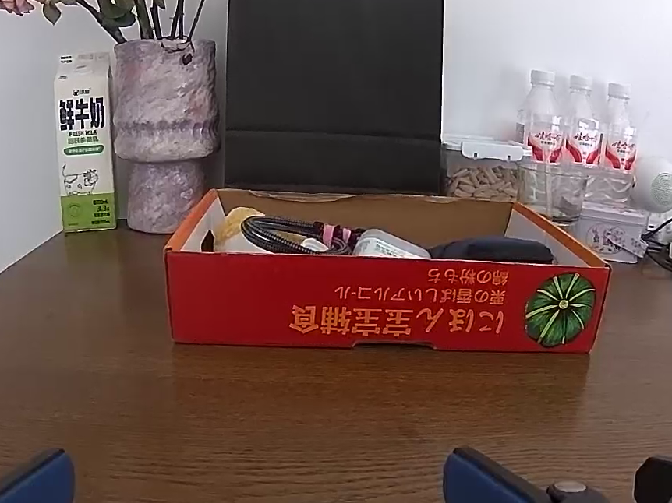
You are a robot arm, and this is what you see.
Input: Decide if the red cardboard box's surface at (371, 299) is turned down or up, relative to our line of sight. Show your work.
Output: Normal (right, down, forward): x=0.04, y=0.33, z=-0.94
Result: Down.
